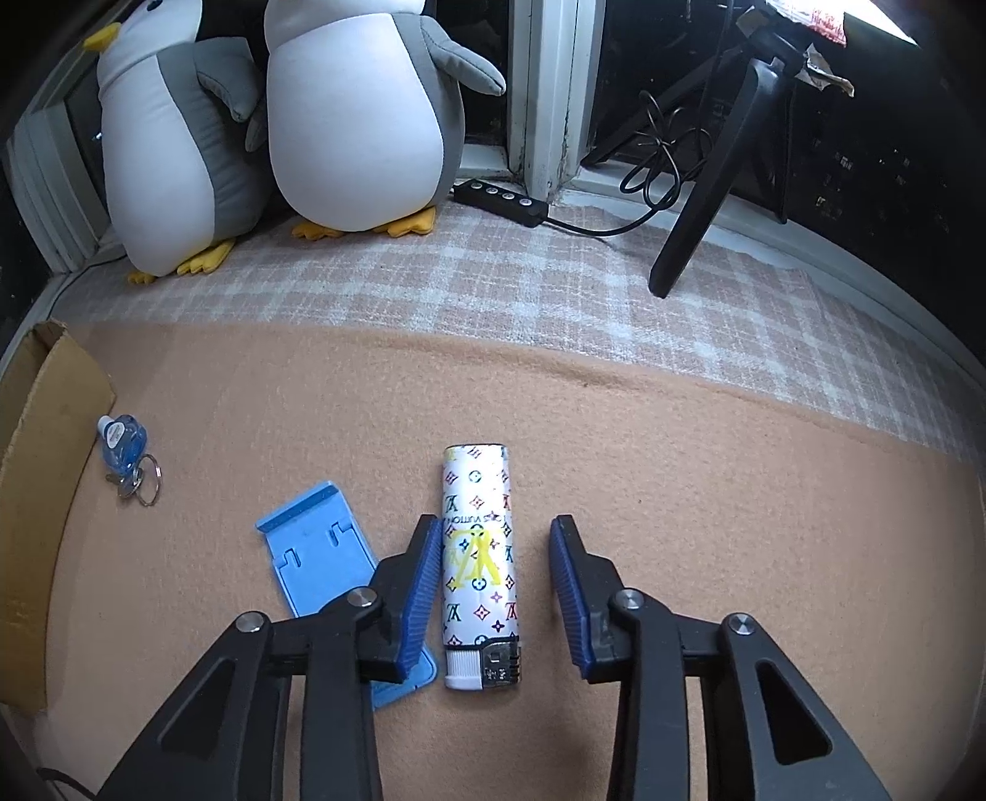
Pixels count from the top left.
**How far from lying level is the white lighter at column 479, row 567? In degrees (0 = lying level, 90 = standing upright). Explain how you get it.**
Ends: lower column 481, row 689; upper column 477, row 444
Axis, upper to lower (right, down, forward): [0.02, 0.86, -0.50]
Up: [0.01, -0.55, -0.83]
Result: 3°

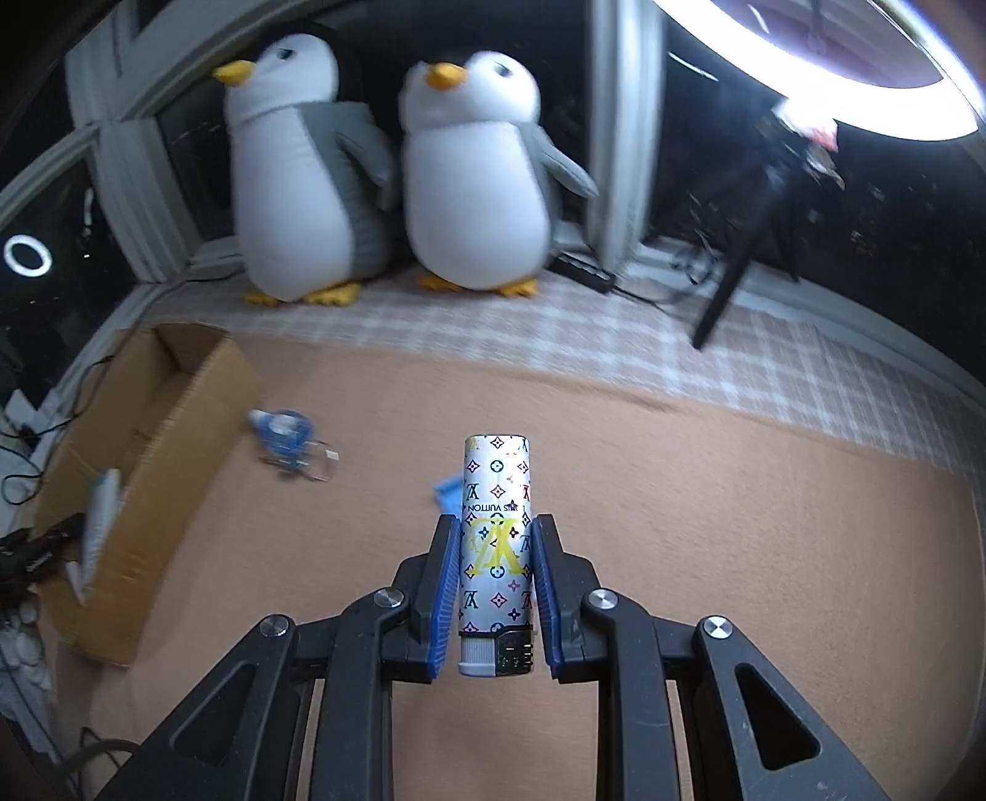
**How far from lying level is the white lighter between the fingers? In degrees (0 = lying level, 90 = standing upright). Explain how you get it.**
Ends: upper column 498, row 434; lower column 494, row 676
Axis, lower to upper (right, down, forward): [0.02, -0.78, 0.62]
Up: [-0.06, -0.63, -0.77]
Result: 1°

